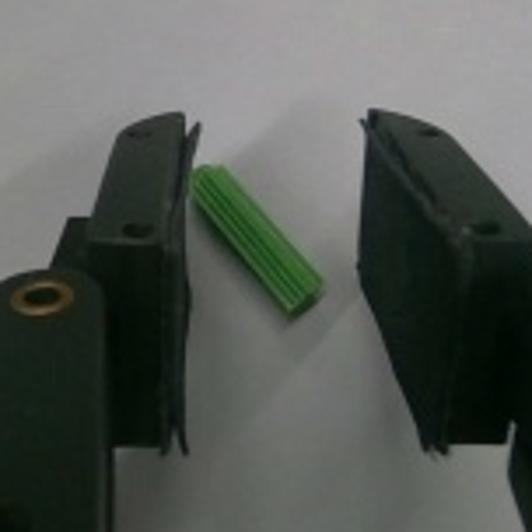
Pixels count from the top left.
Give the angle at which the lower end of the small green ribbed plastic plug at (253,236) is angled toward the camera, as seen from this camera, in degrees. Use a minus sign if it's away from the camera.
11
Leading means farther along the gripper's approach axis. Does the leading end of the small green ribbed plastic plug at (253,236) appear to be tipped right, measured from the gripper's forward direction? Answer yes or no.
No
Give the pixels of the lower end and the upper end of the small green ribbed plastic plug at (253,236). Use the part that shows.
(312,304) and (197,169)
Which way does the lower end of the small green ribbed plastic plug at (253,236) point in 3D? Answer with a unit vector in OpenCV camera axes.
[0.64, 0.75, -0.15]
